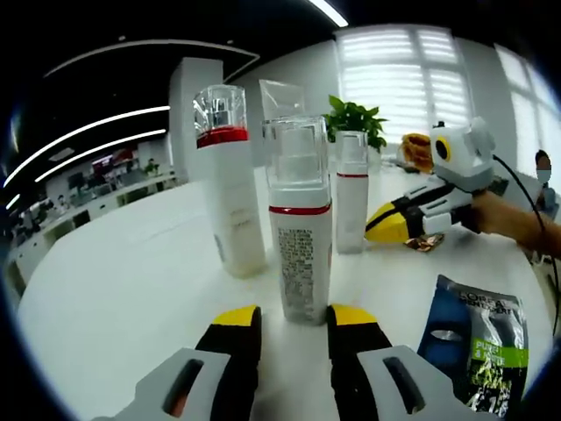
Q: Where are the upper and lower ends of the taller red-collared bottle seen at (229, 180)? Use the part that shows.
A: (221, 84) and (247, 277)
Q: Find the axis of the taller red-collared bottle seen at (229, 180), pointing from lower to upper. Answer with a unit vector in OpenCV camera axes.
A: x=-0.10, y=-0.96, z=-0.27
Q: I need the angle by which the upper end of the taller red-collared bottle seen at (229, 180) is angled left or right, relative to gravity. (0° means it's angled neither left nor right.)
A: 0°
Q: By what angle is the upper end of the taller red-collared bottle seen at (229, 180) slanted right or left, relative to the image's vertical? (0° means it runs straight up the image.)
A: Left by 8°
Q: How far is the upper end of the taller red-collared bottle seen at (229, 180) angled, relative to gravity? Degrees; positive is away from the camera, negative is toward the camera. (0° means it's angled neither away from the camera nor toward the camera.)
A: 4
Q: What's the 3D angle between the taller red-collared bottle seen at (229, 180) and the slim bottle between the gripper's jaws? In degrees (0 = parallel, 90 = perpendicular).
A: 1°
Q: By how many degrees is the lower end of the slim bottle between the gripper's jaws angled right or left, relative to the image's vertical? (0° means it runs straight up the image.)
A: Right by 3°
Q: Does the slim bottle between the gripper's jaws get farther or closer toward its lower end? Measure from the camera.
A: Farther
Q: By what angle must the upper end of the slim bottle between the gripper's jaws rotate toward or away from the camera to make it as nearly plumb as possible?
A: Turn it toward the camera by 3°
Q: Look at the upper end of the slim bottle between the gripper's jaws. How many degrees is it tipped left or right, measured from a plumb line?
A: Left by 1°
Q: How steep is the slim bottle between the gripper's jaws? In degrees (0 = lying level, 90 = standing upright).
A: 86°
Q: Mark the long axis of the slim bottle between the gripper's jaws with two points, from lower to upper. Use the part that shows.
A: (306, 324) and (296, 116)
